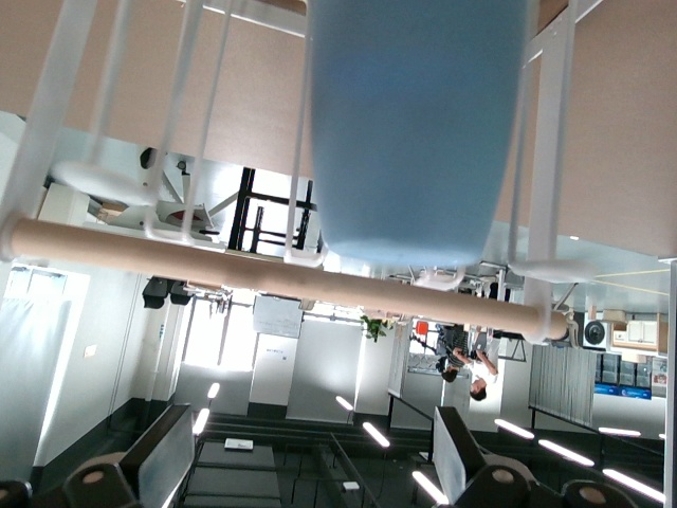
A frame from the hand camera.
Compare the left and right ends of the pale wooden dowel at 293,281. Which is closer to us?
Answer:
left
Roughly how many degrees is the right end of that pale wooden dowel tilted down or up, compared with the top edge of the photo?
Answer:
down by 10 degrees
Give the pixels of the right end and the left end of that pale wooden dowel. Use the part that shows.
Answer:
540,323 and 12,233
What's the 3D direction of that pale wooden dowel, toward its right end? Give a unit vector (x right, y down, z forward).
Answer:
x=0.96, y=0.18, z=0.22
